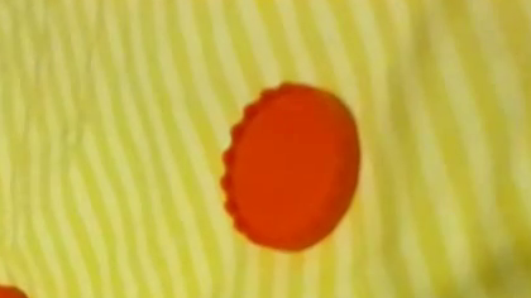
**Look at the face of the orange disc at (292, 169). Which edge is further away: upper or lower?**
Upper

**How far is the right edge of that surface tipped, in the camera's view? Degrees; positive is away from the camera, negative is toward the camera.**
-40

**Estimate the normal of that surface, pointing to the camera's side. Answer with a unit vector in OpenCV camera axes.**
[-0.65, -0.16, -0.74]

